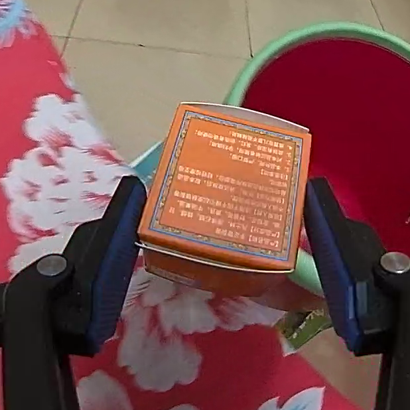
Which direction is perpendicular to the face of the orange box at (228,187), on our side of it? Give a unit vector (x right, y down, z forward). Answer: (0.08, -0.32, -0.94)
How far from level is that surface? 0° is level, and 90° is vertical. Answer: 6°
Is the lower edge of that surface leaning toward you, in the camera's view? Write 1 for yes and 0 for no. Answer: 1
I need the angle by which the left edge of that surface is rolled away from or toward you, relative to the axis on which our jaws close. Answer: 7° toward
